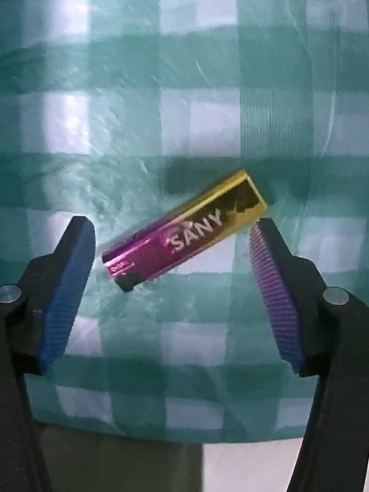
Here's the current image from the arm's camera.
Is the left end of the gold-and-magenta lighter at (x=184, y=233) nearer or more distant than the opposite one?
more distant
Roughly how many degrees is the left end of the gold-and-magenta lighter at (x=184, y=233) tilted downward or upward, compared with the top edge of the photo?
down by 30 degrees
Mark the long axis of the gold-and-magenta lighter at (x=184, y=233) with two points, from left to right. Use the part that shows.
(x=109, y=274) and (x=257, y=188)
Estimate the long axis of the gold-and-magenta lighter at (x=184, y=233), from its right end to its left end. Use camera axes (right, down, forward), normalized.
[-0.84, 0.49, 0.23]
